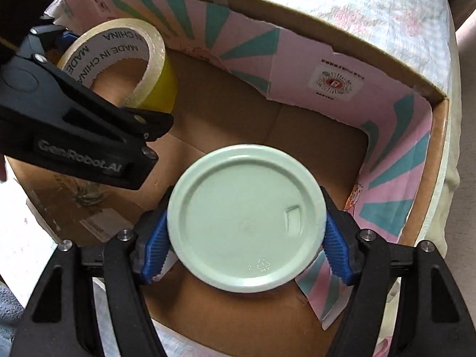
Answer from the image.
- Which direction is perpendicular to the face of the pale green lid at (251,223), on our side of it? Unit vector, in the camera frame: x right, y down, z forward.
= (-0.01, 0.09, -1.00)
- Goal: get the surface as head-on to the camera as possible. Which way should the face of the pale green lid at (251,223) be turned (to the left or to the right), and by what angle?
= turn it 3 degrees left
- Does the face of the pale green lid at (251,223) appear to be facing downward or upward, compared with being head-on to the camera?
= down
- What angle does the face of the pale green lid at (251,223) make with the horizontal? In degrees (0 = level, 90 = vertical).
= 8 degrees
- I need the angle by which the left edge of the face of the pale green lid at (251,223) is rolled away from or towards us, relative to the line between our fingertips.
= 1 degree towards
